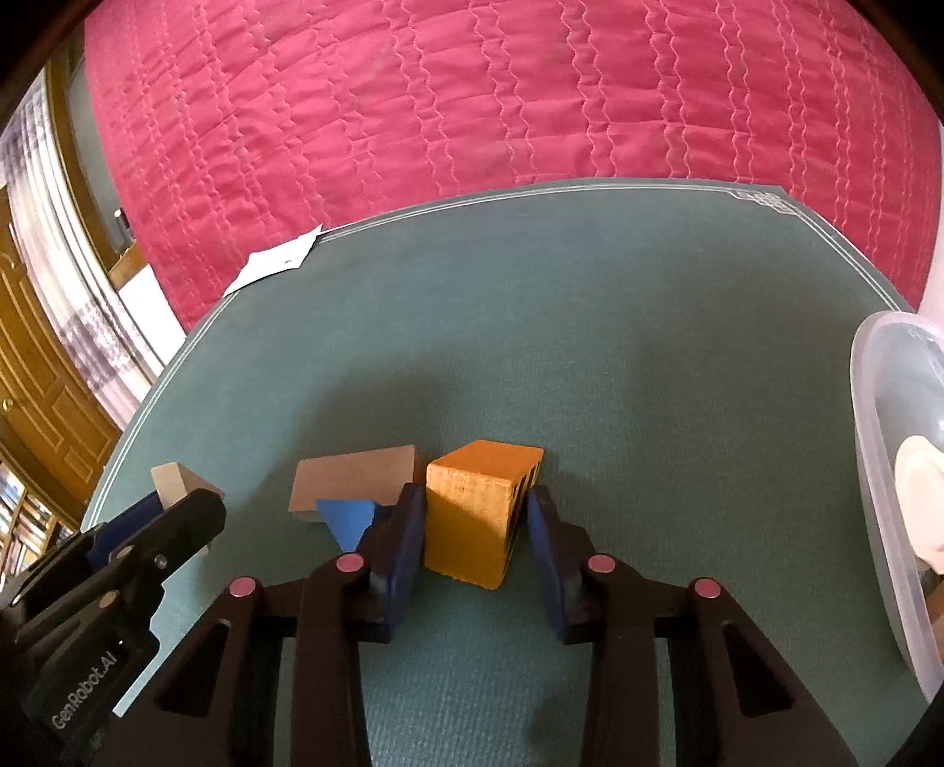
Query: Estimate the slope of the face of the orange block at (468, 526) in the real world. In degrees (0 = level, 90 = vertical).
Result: 44 degrees.
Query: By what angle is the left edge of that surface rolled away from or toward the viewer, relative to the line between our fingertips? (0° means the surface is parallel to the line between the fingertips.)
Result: 21 degrees away.
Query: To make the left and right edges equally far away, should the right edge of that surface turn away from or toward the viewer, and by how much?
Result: Turn it 23 degrees away from the viewer.
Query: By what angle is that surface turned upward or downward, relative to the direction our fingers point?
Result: 11 degrees up.
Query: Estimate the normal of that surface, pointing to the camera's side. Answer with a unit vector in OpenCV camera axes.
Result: (-0.35, 0.02, -0.94)
